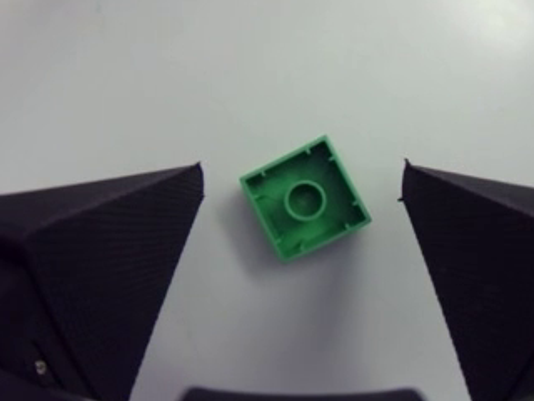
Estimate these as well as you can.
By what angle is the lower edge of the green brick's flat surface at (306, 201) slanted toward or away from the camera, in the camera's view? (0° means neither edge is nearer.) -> 0°.
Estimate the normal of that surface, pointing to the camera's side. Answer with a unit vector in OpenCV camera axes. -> (-0.06, -0.01, -1.00)
